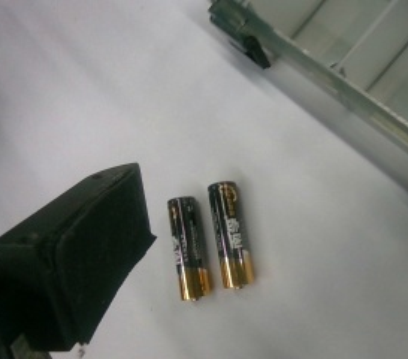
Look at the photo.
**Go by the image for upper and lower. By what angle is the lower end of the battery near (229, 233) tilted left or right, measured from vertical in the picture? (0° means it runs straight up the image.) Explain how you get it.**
Ends: lower (239, 287); upper (220, 182)
Result: right by 10°

